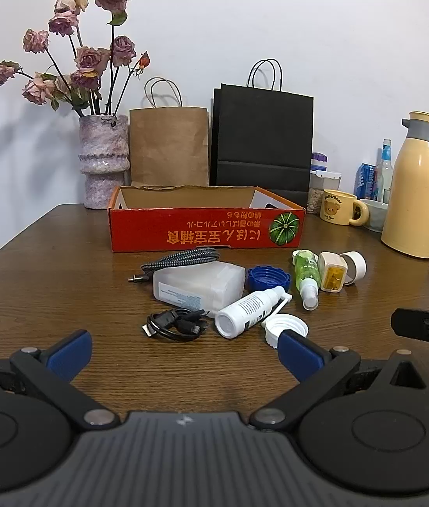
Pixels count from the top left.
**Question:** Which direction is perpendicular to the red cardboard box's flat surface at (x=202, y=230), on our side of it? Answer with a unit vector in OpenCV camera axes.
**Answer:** (0.25, 0.43, -0.87)

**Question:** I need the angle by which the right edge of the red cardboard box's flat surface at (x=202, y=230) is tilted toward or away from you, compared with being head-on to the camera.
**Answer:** away by 13 degrees

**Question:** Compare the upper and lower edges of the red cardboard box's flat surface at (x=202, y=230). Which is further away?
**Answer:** lower

